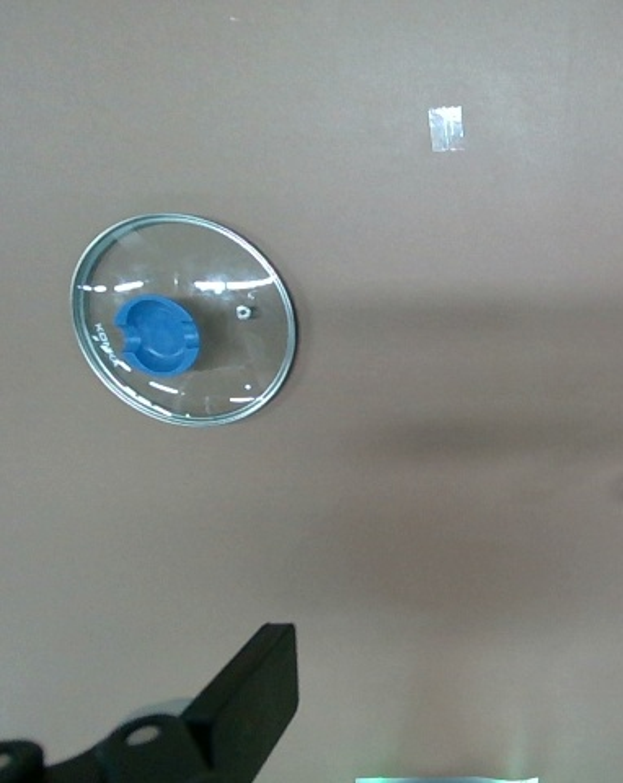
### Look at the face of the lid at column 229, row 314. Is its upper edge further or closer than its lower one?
Closer.

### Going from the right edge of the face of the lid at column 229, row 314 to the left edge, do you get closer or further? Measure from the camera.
Further.

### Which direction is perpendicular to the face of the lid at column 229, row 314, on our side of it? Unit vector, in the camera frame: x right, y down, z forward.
[-0.27, 0.30, -0.92]

